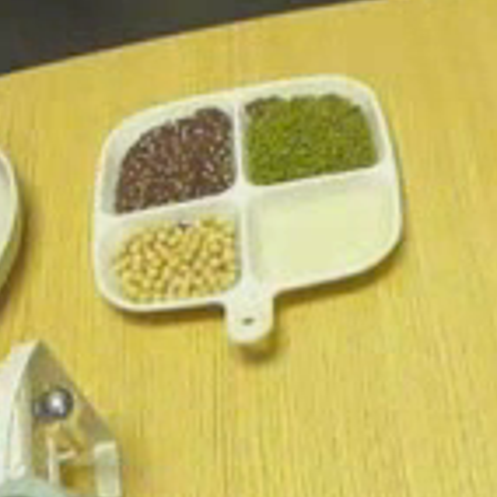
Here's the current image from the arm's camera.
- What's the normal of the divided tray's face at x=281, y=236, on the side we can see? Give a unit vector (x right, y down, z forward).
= (-0.23, -0.63, -0.74)
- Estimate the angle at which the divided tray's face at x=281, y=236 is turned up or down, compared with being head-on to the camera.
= 41° up
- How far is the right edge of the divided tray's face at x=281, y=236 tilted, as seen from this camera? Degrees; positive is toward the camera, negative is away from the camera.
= 15
